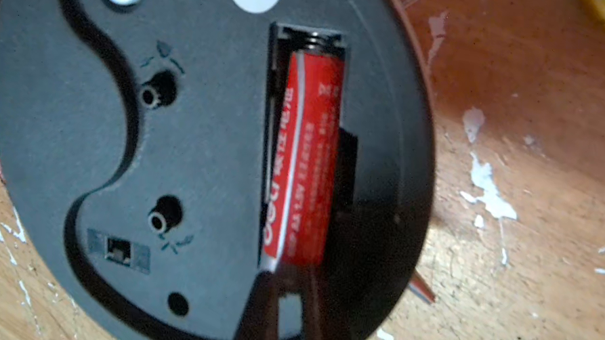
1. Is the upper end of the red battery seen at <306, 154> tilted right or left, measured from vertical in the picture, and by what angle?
Right by 6 degrees.
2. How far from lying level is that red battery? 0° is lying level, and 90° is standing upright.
6 degrees.
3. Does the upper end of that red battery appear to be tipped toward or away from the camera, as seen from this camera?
Toward.
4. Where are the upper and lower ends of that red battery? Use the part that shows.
<317, 48> and <292, 272>
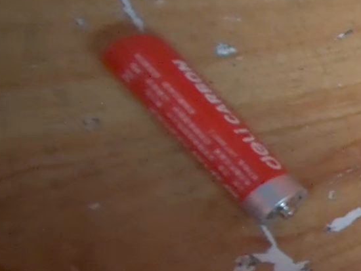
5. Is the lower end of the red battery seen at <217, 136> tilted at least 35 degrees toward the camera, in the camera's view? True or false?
False.
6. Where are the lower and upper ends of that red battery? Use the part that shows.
<291, 214> and <122, 38>
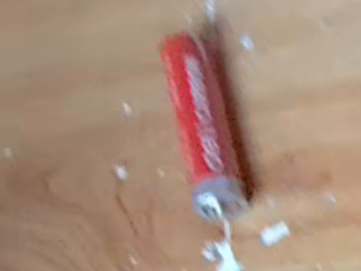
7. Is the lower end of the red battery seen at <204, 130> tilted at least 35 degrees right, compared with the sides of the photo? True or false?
False.
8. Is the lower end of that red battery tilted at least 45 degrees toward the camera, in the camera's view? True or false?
False.
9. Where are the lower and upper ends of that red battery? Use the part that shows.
<226, 220> and <181, 33>
